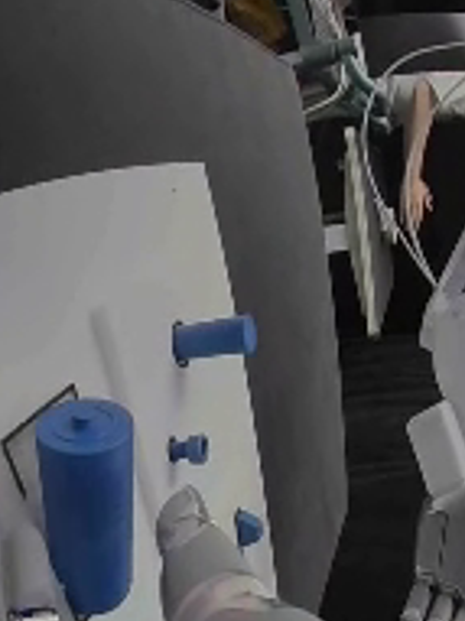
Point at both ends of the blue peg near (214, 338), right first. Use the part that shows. (256, 335) and (172, 343)
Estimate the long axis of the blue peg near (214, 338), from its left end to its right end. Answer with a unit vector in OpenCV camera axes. (0.88, -0.10, -0.46)
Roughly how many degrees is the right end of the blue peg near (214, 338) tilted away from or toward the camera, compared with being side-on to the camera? toward the camera by 30 deg
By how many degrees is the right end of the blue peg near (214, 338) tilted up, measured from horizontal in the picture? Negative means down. 6
